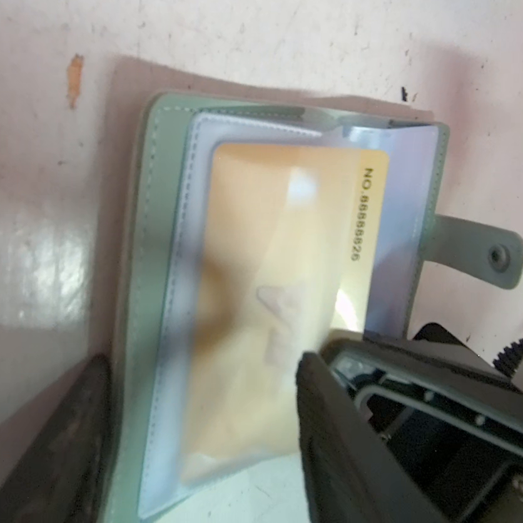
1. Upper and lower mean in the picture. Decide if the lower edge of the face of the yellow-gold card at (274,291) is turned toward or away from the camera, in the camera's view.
Away
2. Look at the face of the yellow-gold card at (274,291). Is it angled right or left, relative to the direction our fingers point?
Right
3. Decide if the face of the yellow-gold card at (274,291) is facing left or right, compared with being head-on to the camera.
Right
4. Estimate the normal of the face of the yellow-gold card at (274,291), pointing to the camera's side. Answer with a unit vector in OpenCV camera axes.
x=0.56, y=0.41, z=-0.72
